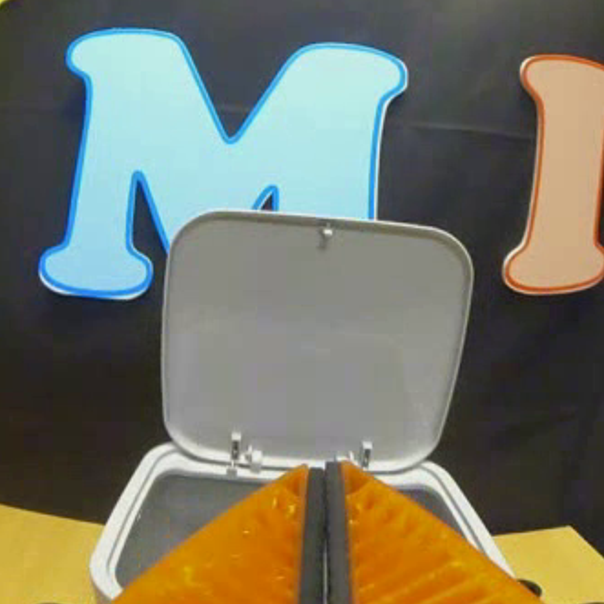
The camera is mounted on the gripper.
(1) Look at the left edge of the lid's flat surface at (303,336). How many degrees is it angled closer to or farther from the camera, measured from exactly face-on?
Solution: 1 degree closer.
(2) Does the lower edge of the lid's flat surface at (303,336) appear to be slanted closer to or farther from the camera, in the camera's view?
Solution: Farther.
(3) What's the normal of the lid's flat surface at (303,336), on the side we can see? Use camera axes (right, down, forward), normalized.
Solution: x=0.01, y=0.27, z=-0.96
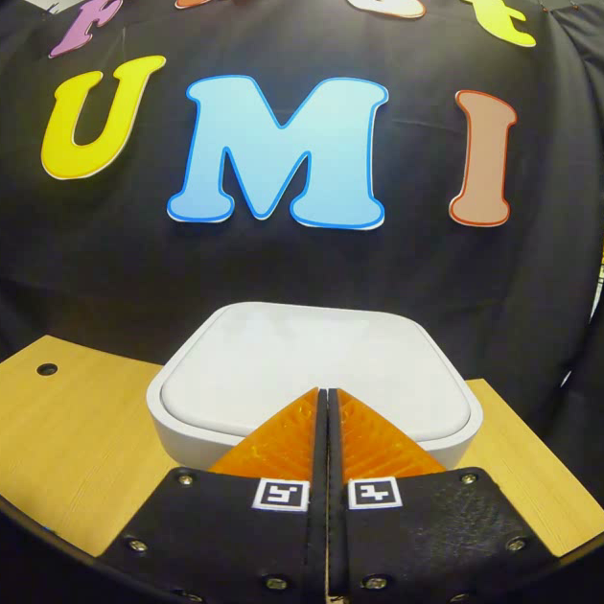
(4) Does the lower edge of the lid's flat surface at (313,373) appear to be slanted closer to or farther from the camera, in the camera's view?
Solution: Closer.
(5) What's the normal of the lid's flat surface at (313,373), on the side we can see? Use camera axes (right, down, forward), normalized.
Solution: x=0.06, y=-0.94, z=-0.33
